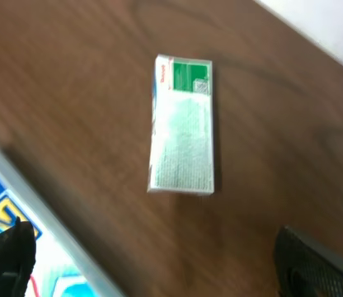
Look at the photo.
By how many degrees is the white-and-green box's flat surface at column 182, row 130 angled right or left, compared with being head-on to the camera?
14° right
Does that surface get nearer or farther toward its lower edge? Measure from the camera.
nearer
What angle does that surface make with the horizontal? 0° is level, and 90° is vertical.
1°
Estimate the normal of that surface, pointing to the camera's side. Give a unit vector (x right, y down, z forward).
(0.18, -0.29, -0.94)
